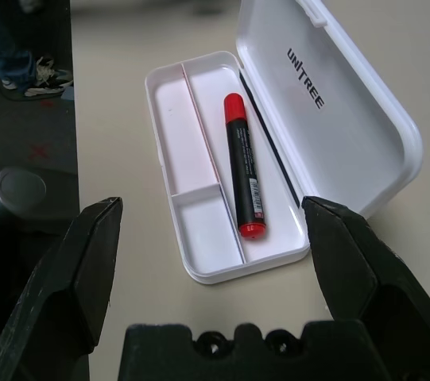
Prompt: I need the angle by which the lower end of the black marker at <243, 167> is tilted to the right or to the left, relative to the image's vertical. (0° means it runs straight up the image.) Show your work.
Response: Ends: lower <252, 239>; upper <233, 93>
Result: 7° right

